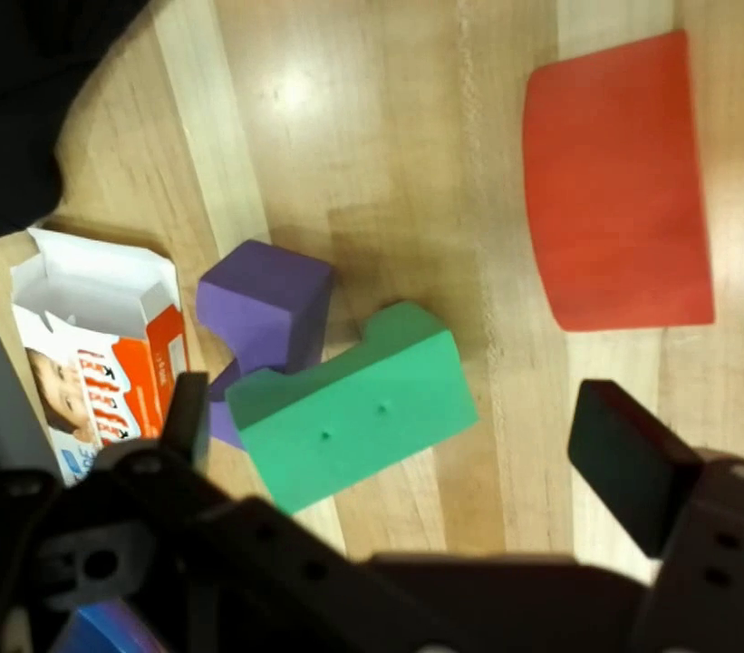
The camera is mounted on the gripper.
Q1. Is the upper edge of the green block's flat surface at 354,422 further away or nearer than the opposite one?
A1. nearer

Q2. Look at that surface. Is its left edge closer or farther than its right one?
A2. closer

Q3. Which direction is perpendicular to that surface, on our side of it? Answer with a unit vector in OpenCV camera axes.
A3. (0.33, 0.26, -0.91)

